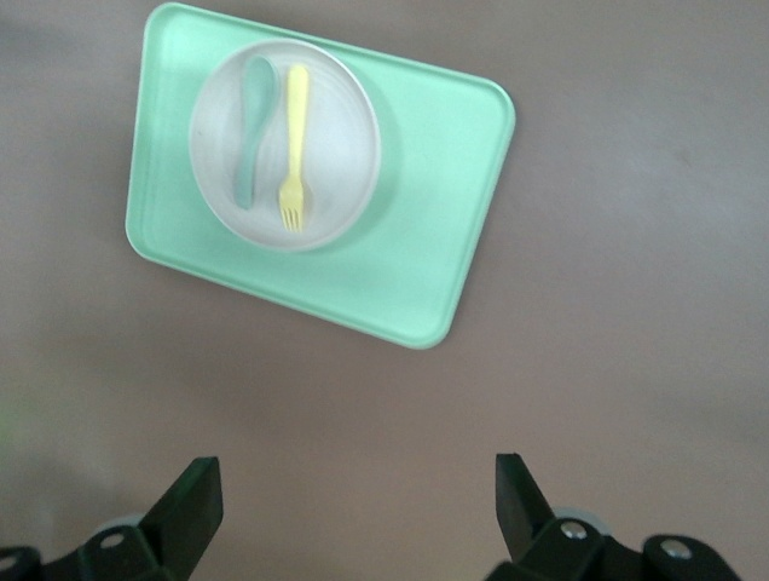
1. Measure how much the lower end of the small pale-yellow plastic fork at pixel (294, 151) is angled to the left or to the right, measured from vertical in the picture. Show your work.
Ends: lower (290, 231); upper (299, 64)
Result: to the left by 3°
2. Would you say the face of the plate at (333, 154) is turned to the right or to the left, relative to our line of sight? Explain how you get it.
Normal (right, down, forward): x=-0.18, y=0.25, z=-0.95
Result: to the left
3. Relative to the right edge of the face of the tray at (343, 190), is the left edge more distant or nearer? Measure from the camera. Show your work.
Normal (right, down, forward): x=-0.21, y=0.25, z=-0.95
Result: more distant
